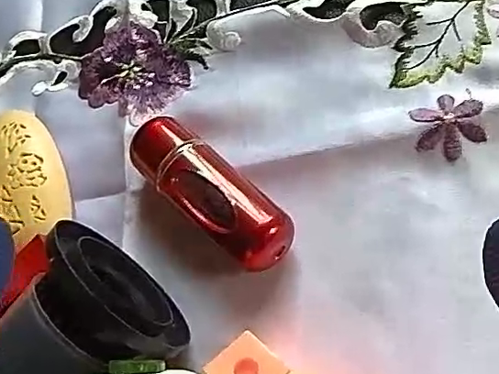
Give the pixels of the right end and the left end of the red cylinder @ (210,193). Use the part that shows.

(284,257) and (138,127)

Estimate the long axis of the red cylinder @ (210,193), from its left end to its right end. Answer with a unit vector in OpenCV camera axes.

x=0.69, y=0.59, z=-0.42

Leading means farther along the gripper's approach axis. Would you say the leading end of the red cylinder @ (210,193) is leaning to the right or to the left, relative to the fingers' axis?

Left

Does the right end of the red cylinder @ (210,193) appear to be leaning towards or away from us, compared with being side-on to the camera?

Towards

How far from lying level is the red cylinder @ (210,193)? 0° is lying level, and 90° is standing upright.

2°

